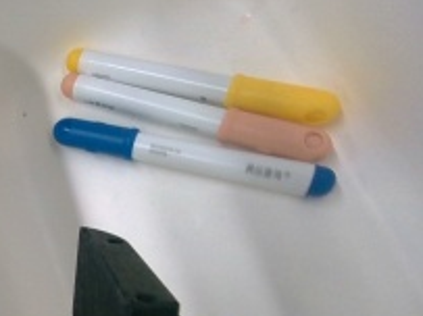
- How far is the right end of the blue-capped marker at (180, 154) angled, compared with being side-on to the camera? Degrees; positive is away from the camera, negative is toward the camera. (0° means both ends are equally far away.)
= -5
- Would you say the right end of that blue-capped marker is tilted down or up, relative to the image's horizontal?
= down
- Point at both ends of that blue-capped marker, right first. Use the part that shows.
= (332, 187) and (55, 126)
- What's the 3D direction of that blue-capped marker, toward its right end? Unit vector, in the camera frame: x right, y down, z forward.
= (0.96, 0.26, -0.03)
